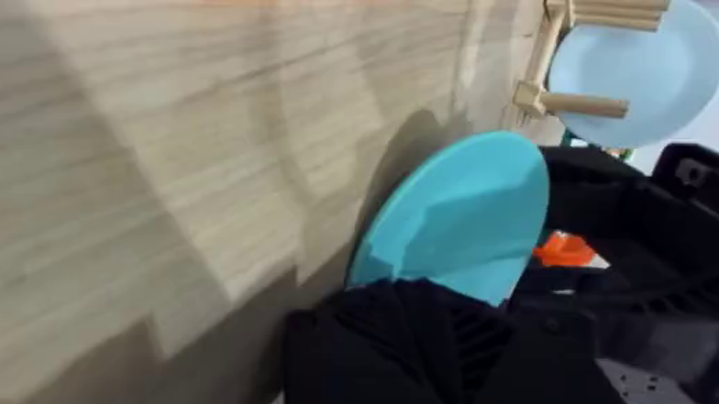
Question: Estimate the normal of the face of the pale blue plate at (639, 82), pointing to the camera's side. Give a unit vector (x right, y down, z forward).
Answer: [-0.25, 0.07, -0.97]

